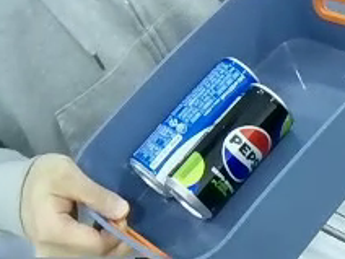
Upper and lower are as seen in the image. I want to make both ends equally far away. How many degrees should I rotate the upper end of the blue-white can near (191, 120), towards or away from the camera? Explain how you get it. Ends: upper (243, 64); lower (141, 179)
Axis, lower to upper (right, down, forward): x=0.65, y=-0.74, z=0.15
Result: Turn it 11 deg towards the camera
